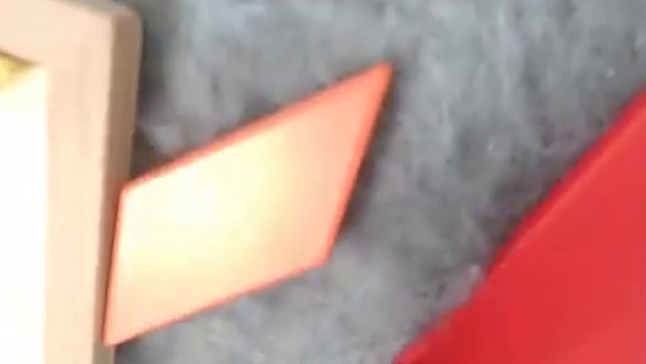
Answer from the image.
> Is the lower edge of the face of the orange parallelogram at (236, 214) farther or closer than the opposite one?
farther
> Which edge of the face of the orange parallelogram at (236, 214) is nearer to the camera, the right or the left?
the right edge
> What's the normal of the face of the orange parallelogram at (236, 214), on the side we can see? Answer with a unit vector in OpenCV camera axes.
x=-0.22, y=0.33, z=-0.92
